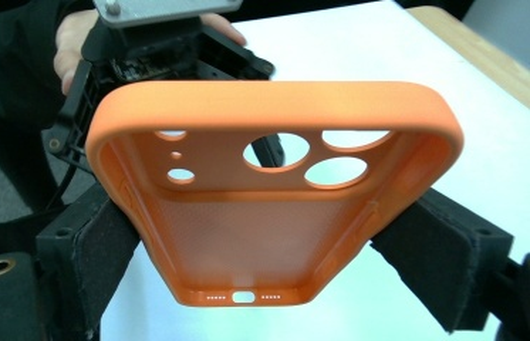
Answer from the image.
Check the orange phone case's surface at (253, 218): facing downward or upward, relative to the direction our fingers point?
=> Down
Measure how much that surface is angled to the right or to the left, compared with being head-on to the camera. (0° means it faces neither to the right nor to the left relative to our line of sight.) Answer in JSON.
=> {"direction": "right", "degrees": 5}
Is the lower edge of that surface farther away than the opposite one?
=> Yes
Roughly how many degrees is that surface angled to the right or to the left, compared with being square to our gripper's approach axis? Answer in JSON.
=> {"direction": "none", "degrees": 0}
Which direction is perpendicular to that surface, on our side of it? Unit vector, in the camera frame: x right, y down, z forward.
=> [0.07, 0.79, -0.61]
